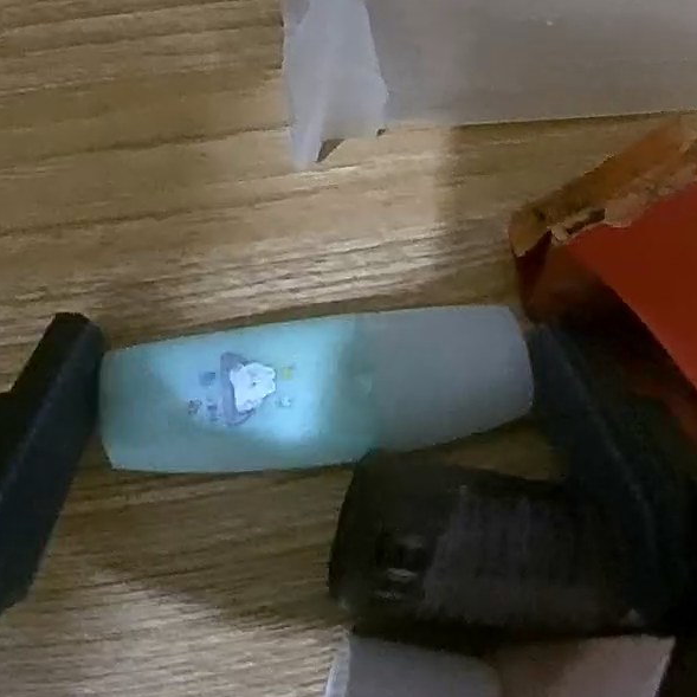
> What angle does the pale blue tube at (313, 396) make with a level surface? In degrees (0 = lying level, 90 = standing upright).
5 degrees
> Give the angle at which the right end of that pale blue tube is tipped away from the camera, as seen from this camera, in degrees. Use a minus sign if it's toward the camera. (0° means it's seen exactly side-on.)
1
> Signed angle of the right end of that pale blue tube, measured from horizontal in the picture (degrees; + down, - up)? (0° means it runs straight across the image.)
-6
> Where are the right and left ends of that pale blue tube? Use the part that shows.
(531, 366) and (93, 410)
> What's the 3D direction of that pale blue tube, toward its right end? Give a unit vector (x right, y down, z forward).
x=0.99, y=-0.11, z=0.06
